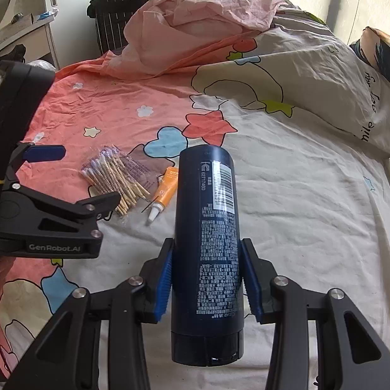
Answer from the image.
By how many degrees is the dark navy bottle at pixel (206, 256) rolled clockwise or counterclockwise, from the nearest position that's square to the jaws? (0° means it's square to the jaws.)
1° clockwise
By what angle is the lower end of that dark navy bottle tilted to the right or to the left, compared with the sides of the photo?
1° to the left
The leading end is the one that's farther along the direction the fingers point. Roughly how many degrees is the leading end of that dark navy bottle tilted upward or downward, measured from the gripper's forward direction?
47° upward
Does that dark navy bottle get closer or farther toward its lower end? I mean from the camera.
closer
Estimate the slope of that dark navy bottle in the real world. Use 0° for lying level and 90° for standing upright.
4°
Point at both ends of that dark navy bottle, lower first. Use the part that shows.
(205, 366) and (207, 144)
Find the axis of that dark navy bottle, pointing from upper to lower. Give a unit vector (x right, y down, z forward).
[-0.04, 0.88, -0.47]
